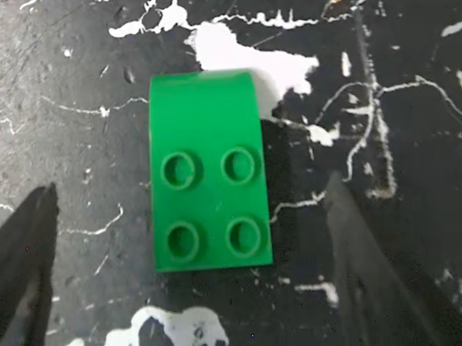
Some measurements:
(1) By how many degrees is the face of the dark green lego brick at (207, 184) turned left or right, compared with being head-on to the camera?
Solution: 0 degrees
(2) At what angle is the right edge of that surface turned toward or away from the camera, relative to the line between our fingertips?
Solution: toward the camera by 1 degree
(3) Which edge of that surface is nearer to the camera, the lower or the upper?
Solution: the upper edge
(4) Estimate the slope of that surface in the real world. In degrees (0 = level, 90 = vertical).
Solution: 3 degrees
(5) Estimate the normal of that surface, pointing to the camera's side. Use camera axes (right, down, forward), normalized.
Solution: (0.05, 0.17, -0.98)
